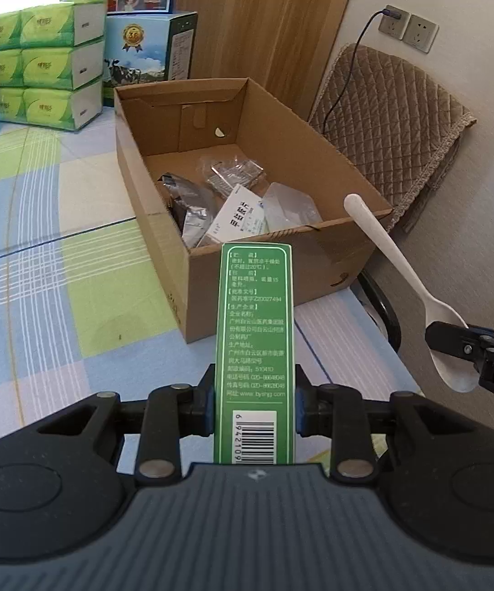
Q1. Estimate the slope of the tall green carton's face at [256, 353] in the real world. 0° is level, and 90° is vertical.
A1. 17°

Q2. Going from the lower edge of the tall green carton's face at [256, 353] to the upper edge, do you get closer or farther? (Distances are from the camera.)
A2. farther

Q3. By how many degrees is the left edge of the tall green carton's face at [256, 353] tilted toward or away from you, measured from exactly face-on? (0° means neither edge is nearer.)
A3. toward me by 2°

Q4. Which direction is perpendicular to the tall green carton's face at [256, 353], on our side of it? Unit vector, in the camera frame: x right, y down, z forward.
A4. (0.01, -0.36, -0.93)

